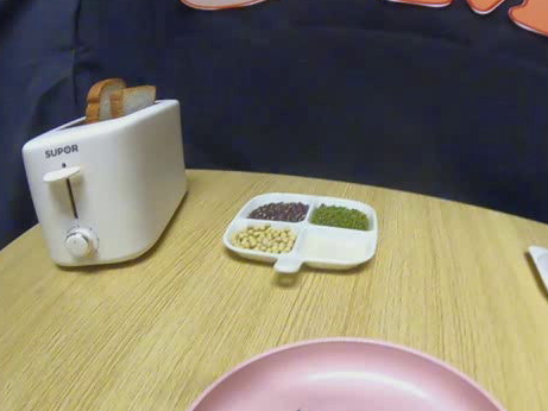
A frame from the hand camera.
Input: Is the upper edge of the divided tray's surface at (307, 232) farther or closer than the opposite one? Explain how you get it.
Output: Normal (right, down, forward): x=0.06, y=-0.91, z=-0.42
Result: farther
